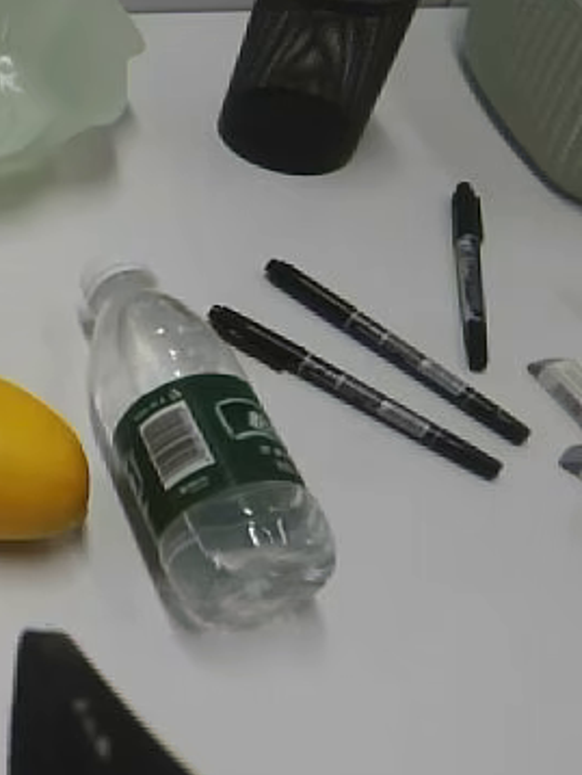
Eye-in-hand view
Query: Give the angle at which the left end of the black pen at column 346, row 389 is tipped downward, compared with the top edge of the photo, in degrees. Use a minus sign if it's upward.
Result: -29
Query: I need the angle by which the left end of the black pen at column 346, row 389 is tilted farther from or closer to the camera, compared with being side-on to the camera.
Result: 4° farther
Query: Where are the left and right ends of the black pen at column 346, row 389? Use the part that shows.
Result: column 208, row 313 and column 498, row 472
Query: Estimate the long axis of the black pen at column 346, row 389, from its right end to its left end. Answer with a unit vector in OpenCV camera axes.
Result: x=-0.85, y=-0.52, z=0.11
